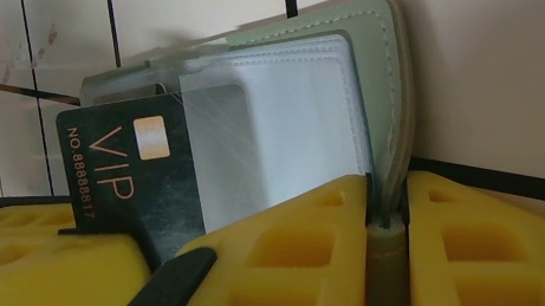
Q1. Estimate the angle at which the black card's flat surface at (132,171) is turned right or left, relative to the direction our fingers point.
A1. 9° left

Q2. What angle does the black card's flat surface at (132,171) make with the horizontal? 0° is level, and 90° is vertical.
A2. 29°

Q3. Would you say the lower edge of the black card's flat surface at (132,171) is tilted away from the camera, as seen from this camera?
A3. yes

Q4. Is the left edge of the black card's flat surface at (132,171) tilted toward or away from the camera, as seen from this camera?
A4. away from the camera

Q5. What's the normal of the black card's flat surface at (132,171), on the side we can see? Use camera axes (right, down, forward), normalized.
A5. (-0.36, 0.29, -0.89)

